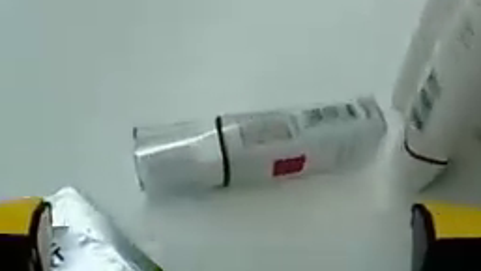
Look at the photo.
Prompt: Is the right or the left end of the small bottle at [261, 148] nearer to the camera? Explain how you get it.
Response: Ends: right [385, 126]; left [135, 162]
Axis, left to right (right, down, forward): x=0.99, y=-0.13, z=0.12
Result: Left

